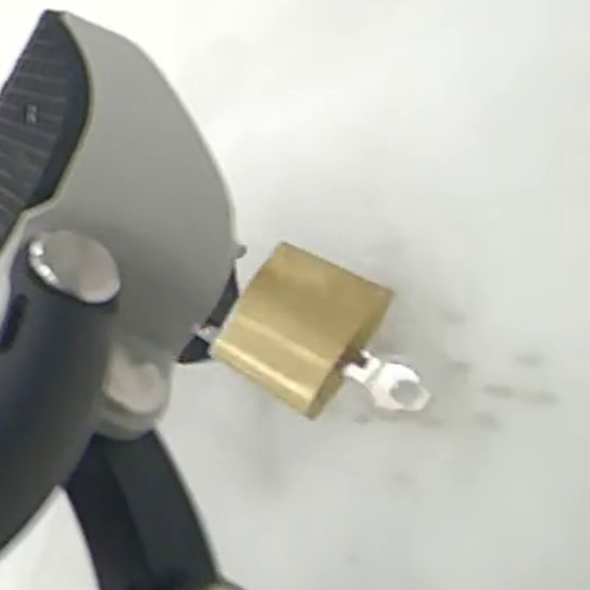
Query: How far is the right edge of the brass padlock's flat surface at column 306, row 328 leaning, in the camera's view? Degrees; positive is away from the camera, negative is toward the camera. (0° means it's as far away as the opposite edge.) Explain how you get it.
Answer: Normal (right, down, forward): x=-0.60, y=-0.15, z=-0.78
Result: -37
